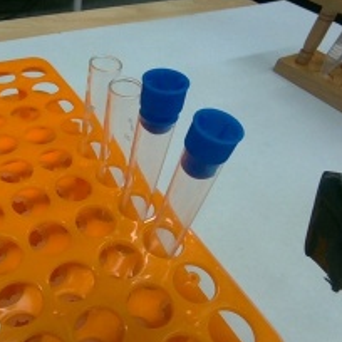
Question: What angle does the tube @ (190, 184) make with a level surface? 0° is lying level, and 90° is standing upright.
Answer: 84 degrees

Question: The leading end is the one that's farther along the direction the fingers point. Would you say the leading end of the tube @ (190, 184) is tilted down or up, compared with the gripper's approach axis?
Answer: down

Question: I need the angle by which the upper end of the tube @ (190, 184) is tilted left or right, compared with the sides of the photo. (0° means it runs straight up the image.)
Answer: 25 degrees right

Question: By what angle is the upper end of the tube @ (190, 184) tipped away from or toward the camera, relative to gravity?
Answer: 5 degrees toward

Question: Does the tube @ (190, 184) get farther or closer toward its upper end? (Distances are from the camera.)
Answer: closer

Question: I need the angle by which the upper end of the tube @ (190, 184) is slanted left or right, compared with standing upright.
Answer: 2 degrees right

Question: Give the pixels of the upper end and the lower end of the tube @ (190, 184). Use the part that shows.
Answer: (223, 112) and (158, 255)

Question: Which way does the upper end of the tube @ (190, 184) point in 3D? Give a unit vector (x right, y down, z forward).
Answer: (0.23, -0.64, -0.73)

